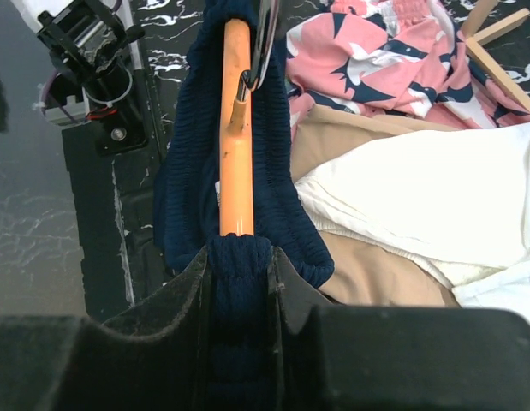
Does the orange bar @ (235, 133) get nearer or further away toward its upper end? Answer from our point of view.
Further away.
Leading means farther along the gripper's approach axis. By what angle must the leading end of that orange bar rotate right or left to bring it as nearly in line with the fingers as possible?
Turn it right by 2°.
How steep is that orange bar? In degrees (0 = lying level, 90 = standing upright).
7°.
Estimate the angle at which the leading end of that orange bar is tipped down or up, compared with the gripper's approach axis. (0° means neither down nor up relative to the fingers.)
Up by 15°.
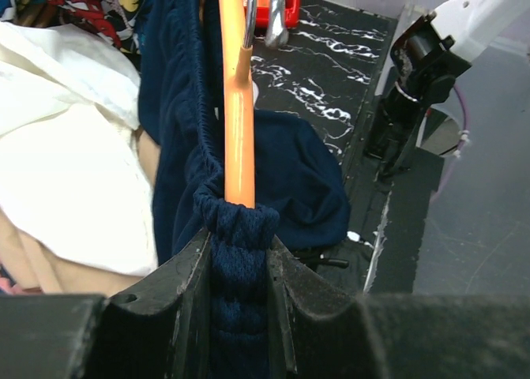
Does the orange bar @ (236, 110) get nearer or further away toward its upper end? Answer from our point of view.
Further away.
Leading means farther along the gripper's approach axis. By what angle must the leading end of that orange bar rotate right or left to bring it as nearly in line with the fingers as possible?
Turn it right by 4°.
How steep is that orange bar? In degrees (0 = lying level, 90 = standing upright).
11°.
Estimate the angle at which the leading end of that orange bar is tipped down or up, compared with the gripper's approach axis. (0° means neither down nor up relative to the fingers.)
Up by 24°.
